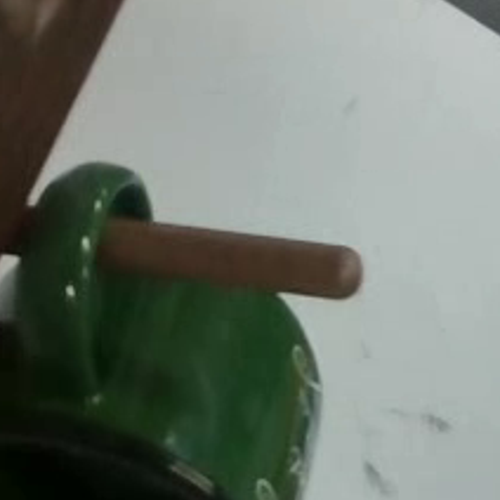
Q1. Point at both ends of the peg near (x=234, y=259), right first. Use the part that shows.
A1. (x=363, y=276) and (x=104, y=243)

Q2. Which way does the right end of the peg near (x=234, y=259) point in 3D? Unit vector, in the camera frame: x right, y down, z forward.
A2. (0.97, 0.12, -0.23)

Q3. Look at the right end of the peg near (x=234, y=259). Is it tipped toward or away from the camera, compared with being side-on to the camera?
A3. Toward the camera

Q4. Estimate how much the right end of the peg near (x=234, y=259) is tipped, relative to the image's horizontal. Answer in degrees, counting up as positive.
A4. -7

